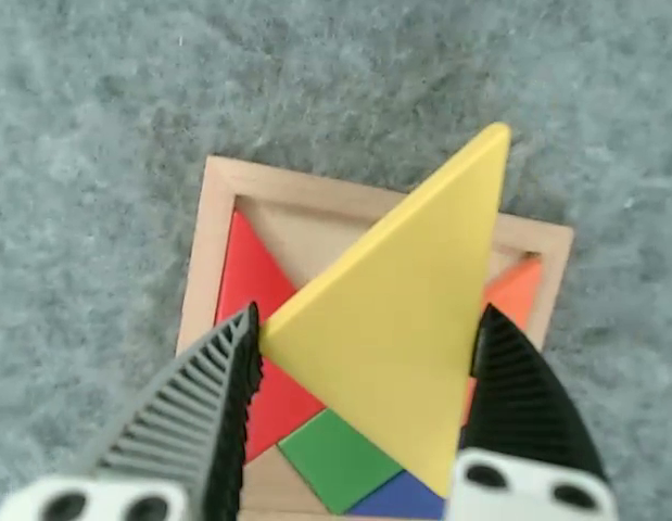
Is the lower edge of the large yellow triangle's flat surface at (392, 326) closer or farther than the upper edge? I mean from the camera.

farther

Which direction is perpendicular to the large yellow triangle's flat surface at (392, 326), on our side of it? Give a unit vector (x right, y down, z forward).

[0.01, 0.43, -0.90]

